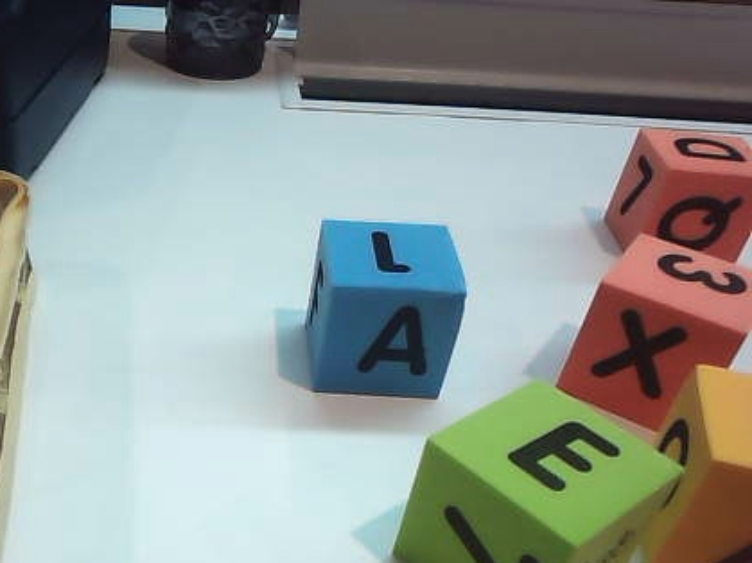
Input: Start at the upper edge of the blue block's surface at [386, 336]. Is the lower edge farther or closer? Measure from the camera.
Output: farther
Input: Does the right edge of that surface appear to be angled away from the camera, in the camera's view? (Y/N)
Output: Y
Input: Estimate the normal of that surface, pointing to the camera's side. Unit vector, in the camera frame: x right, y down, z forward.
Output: x=0.14, y=0.51, z=-0.85
